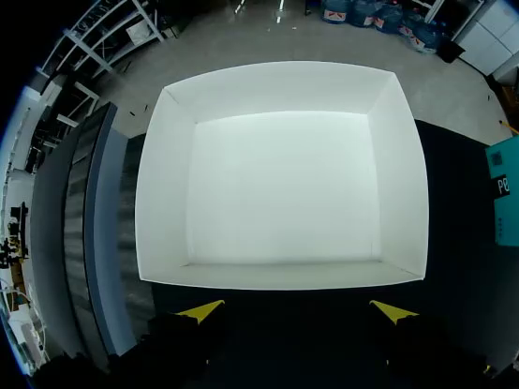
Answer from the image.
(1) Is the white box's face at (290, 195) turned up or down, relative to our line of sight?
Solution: up
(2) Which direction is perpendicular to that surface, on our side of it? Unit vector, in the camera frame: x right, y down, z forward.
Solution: (-0.18, -0.17, -0.97)
